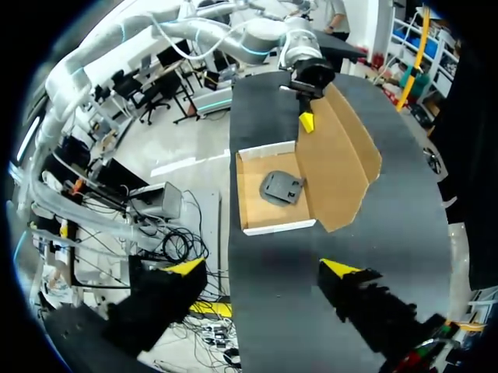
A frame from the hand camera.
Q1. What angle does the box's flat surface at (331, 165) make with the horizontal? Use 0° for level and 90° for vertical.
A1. 75°.

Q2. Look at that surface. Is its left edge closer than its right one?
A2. Nope.

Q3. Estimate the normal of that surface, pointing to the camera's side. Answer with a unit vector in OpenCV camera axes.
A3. (-1.00, 0.02, -0.08)

